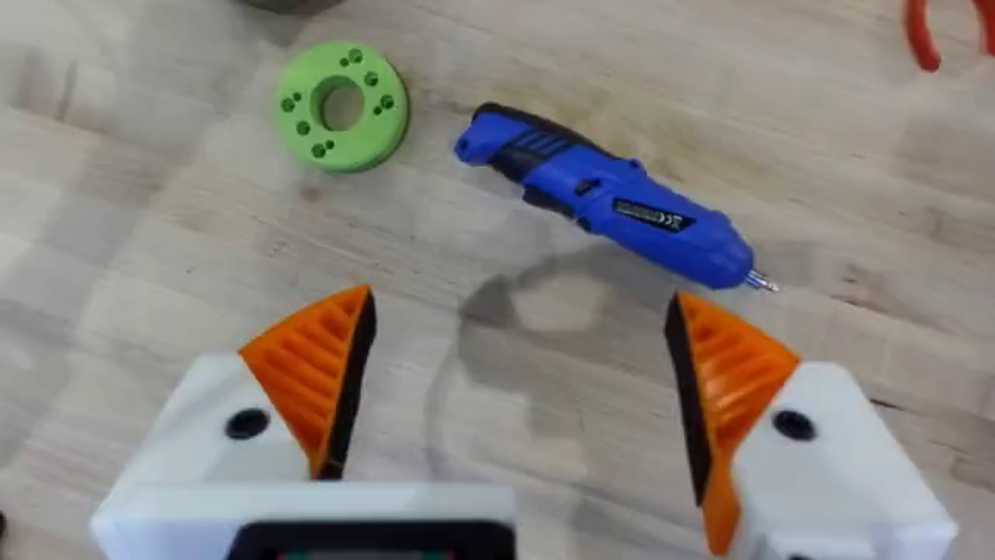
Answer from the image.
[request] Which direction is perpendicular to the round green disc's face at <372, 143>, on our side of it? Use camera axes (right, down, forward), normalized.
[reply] [-0.07, 0.03, -1.00]
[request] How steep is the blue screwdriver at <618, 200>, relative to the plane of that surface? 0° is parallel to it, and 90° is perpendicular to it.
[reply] 4 deg
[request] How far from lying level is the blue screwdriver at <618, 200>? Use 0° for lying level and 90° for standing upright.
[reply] 3 deg
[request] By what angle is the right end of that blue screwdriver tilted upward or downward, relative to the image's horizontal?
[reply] 30 deg downward
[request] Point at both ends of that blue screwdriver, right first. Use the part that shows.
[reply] <777, 290> and <470, 116>
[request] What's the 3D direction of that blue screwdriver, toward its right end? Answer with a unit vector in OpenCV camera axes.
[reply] [0.85, 0.51, -0.11]
